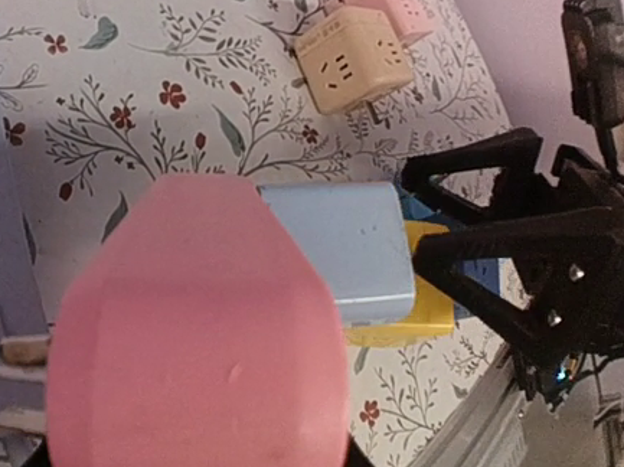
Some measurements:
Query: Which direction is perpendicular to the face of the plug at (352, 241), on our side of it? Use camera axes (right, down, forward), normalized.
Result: x=0.23, y=-0.38, z=-0.90
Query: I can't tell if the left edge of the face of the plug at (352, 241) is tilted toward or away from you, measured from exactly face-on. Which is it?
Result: toward
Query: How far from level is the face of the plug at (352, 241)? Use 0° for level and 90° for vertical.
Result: 32 degrees
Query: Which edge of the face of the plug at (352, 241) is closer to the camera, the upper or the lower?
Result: lower
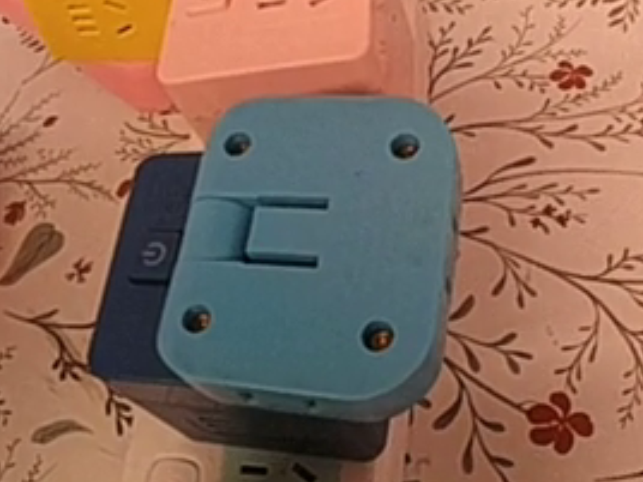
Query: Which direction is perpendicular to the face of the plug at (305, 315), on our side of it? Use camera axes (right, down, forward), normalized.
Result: x=-0.25, y=-0.43, z=-0.87
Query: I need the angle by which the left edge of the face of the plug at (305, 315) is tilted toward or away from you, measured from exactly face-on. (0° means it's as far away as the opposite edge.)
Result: away by 17 degrees
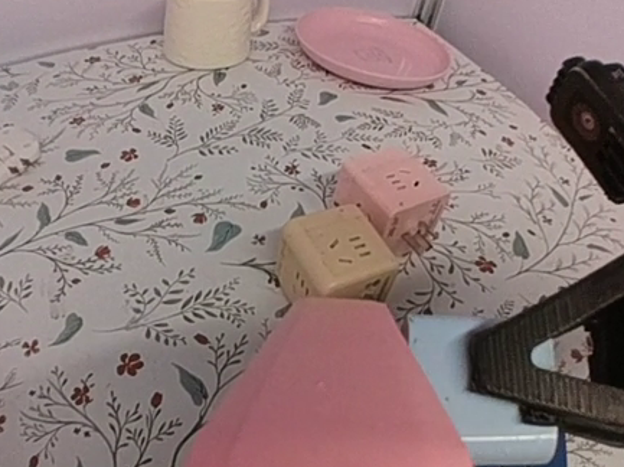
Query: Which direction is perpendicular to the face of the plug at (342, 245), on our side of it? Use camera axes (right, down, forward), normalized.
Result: x=0.16, y=-0.66, z=-0.74
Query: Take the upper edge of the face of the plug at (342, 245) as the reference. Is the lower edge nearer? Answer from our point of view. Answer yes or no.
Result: yes
